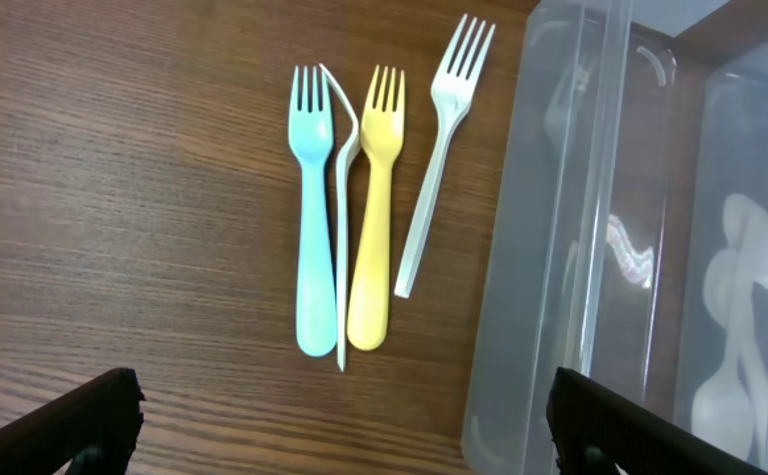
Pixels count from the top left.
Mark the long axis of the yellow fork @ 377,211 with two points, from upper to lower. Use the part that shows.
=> 388,67 and 366,350
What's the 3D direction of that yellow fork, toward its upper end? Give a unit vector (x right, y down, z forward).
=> [0.07, -0.99, 0.15]
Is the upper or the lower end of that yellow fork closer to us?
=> lower
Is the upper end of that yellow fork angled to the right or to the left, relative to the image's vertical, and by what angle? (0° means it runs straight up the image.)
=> right by 4 deg
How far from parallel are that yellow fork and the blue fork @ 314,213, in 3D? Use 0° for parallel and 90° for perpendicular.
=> 8 deg
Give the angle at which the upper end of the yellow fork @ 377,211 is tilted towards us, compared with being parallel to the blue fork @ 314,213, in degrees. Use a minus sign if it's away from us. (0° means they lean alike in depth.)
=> -3
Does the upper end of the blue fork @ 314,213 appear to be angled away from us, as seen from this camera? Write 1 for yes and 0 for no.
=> 1
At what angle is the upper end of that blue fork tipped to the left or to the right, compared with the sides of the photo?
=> left by 2 deg
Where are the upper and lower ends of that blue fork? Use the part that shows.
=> 308,66 and 319,355
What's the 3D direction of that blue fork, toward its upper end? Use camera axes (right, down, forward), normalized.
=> [-0.05, -0.99, 0.10]
